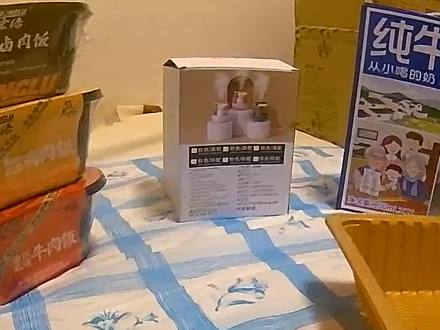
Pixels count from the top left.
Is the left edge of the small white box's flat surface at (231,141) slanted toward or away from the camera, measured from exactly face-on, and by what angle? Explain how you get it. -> Normal (right, down, forward): [0.21, 0.23, -0.95]
Result: 14° toward the camera
